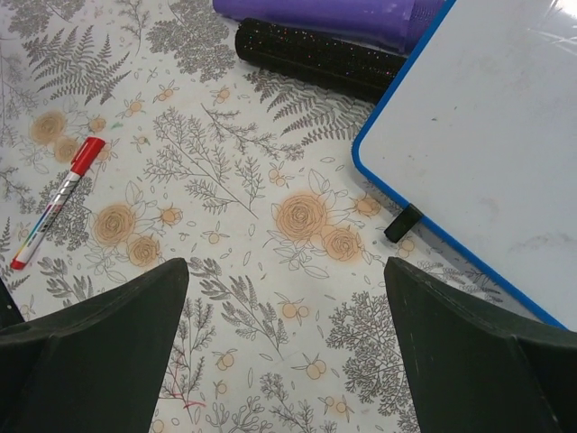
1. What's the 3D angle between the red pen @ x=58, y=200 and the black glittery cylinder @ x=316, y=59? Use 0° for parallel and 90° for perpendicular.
88 degrees
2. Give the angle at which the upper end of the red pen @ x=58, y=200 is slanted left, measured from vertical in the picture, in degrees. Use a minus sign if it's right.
-32
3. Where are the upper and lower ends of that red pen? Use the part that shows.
x=98, y=137 and x=15, y=269
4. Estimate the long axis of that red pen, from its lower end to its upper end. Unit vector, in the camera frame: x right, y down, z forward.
[0.42, -0.88, 0.21]
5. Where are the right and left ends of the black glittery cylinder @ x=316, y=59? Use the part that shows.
x=395, y=84 and x=236, y=35
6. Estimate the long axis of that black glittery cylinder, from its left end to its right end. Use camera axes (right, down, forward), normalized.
[0.87, 0.40, -0.28]
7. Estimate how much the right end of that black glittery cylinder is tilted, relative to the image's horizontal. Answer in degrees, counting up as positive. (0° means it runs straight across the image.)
-17
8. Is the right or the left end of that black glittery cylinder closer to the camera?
right
